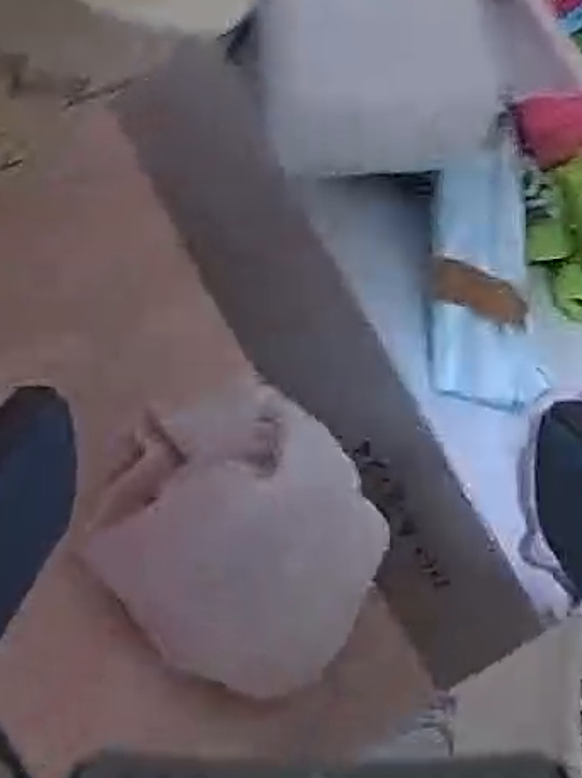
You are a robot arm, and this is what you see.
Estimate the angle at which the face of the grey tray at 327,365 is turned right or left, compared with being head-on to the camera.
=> Left by 32 deg
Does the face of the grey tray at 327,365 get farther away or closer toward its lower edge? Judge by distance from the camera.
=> Farther away
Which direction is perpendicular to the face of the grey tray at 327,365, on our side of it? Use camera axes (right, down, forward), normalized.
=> [-0.55, 0.19, -0.81]
